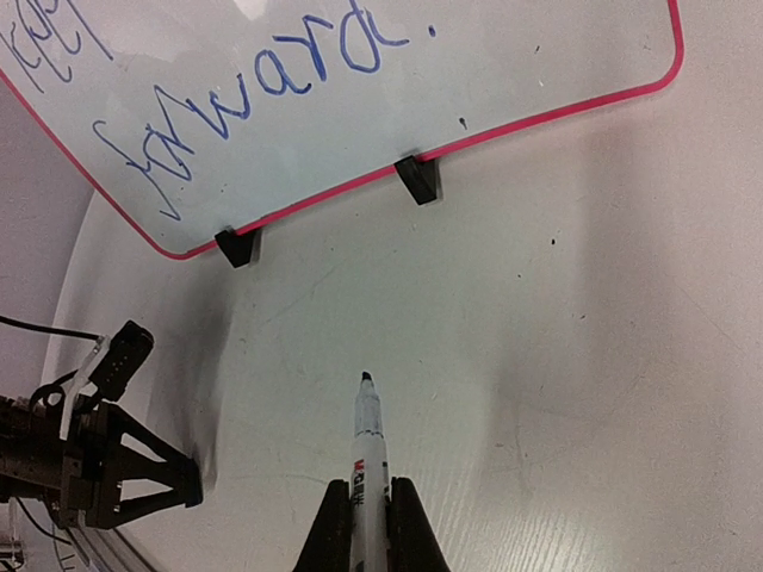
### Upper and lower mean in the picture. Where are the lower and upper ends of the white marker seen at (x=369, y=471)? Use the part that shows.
(x=370, y=571) and (x=368, y=372)

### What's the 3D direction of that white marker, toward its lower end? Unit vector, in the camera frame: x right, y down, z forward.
x=0.03, y=0.29, z=-0.96

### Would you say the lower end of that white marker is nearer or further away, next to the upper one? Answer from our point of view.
Nearer.

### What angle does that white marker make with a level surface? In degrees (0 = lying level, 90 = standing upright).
44°.

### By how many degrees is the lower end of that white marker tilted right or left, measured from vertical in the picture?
0°.

